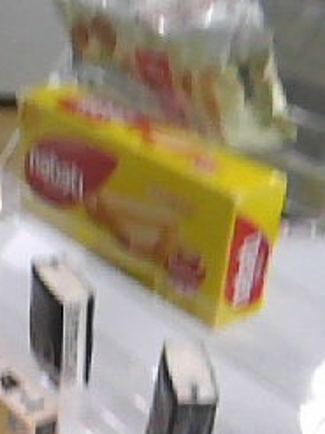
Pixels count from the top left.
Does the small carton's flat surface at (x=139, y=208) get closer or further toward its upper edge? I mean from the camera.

Closer.

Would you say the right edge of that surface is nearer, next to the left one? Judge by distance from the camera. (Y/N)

Y

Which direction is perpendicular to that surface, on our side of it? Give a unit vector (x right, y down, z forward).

(-0.73, 0.26, -0.64)

